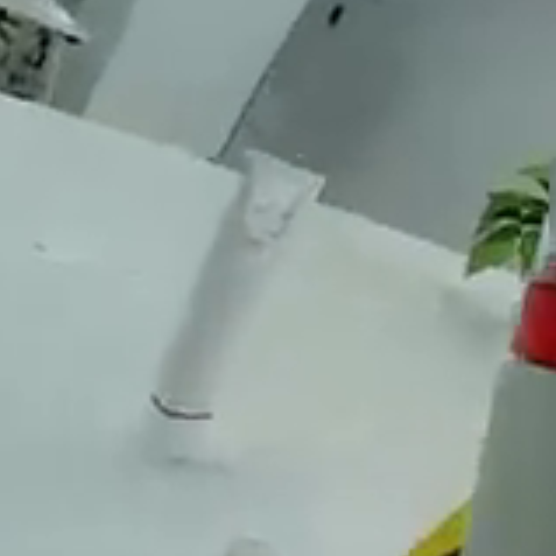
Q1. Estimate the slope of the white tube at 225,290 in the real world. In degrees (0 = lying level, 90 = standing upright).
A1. 88 degrees.

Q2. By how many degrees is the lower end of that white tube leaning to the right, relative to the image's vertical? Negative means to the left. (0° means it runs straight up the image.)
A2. -25

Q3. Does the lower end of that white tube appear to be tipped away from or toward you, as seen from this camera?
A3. Away from me.

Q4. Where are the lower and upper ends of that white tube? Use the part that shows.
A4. 169,423 and 290,161

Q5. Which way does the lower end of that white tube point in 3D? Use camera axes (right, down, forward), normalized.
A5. [-0.44, 0.87, 0.24]

